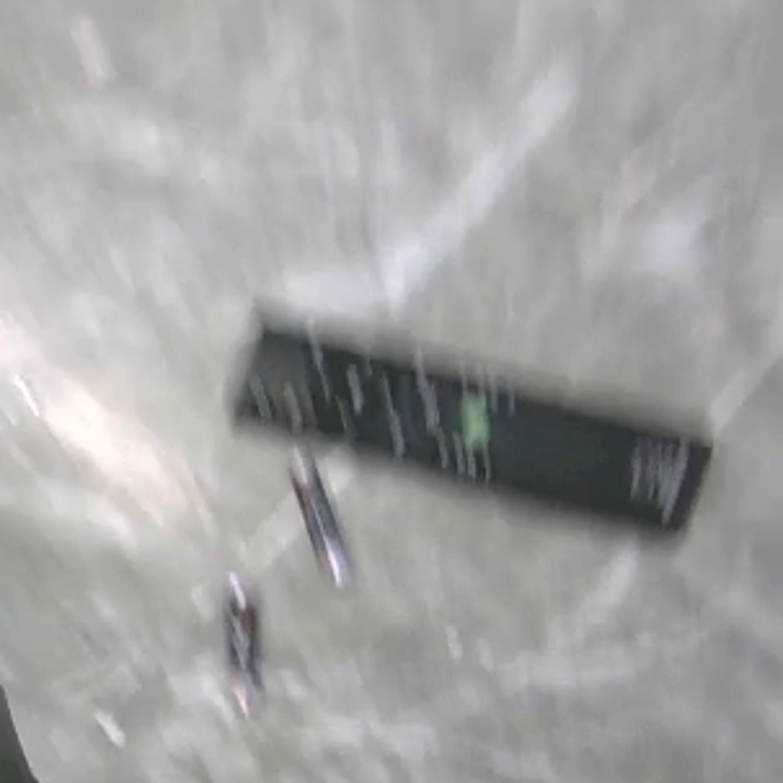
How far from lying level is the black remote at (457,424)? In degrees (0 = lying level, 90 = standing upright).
1 degree

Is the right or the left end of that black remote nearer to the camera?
left

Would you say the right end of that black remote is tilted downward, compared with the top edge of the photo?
yes

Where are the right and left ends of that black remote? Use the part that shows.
(700,492) and (247,365)

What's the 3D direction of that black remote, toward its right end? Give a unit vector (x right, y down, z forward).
[0.95, 0.31, 0.08]

